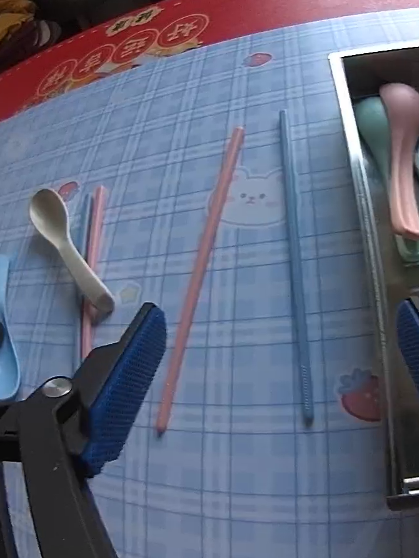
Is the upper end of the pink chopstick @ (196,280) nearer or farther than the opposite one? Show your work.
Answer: Ends: upper (241,126); lower (159,434)
Axis, lower to upper (right, down, forward): [0.23, -0.91, 0.35]
Result: Farther
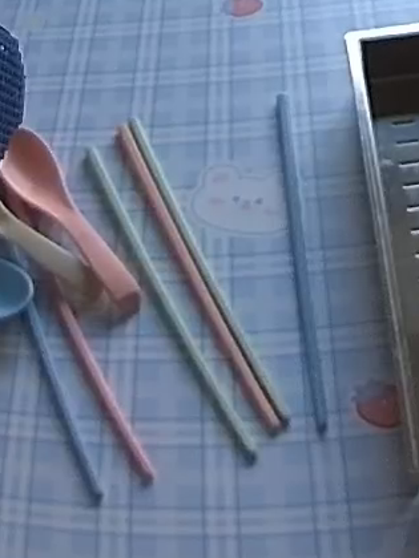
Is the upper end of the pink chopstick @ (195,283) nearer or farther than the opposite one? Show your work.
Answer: Ends: upper (121,127); lower (278,432)
Axis, lower to upper (right, down, forward): [-0.38, -0.79, 0.48]
Result: Farther
